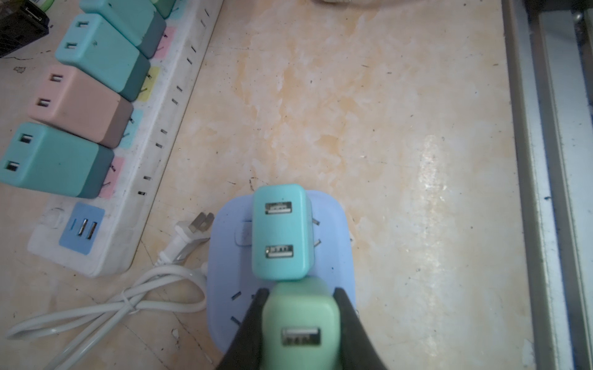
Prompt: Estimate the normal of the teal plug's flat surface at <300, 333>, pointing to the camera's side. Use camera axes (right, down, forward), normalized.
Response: x=-0.04, y=-0.18, z=-0.98

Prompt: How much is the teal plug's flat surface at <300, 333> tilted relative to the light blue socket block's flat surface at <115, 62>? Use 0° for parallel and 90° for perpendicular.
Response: 80 deg

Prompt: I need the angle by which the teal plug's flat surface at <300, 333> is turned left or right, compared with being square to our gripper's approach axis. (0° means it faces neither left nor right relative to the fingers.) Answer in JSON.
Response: {"direction": "left", "degrees": 2}

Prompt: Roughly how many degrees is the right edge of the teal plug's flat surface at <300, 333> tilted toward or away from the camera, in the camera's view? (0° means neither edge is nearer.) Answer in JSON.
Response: {"direction": "toward", "degrees": 1}

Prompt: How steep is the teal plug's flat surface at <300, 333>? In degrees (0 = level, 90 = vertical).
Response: 9 deg

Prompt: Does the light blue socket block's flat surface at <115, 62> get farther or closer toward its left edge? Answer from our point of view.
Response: closer

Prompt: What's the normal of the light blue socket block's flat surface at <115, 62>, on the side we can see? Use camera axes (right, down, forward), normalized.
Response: x=0.95, y=0.18, z=-0.25

